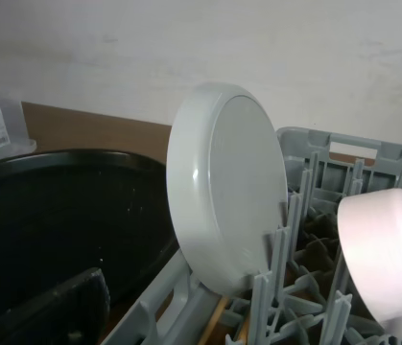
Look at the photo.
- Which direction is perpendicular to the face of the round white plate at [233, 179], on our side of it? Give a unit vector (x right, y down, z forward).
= x=0.82, y=-0.07, z=-0.56
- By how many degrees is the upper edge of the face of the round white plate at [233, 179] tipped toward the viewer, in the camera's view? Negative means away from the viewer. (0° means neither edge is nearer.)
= -7
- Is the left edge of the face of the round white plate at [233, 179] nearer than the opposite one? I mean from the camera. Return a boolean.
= true
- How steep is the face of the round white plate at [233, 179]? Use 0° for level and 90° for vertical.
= 72 degrees
